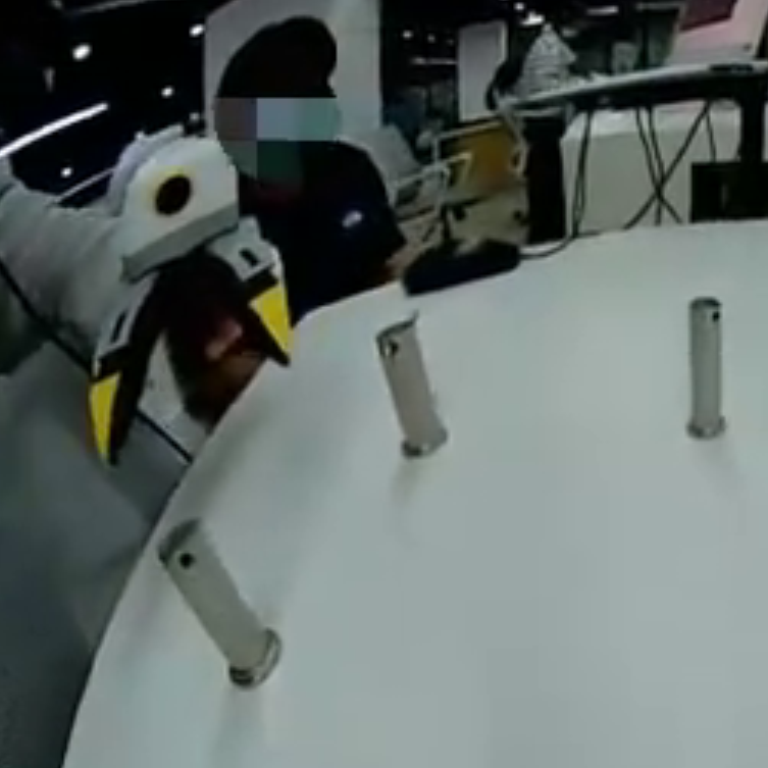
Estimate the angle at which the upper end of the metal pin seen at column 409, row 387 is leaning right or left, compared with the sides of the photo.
left by 17°
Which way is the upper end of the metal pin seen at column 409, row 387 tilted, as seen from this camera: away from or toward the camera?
toward the camera
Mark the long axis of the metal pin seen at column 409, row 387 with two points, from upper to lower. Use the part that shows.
column 391, row 323 and column 430, row 451
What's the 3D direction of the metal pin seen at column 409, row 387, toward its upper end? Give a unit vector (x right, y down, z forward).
(-0.34, -0.86, -0.37)
